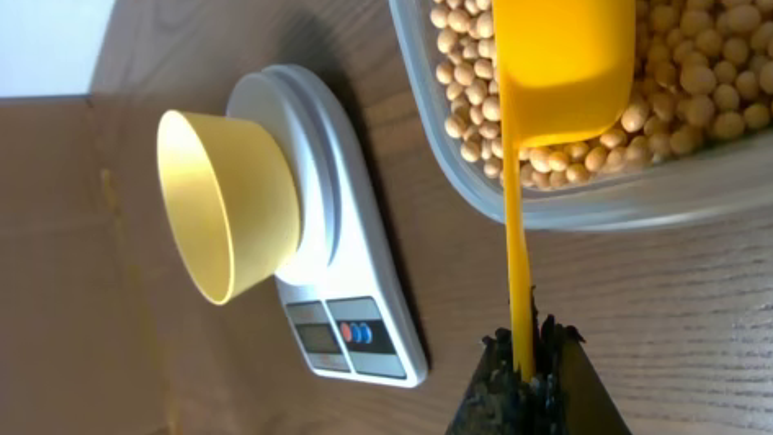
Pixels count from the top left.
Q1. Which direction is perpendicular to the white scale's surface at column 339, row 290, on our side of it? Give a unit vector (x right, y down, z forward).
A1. [-0.78, 0.34, -0.52]

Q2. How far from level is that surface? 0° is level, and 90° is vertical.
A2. 7°

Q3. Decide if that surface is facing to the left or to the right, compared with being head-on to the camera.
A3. to the left

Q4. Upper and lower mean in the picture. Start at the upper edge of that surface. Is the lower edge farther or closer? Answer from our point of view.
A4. farther

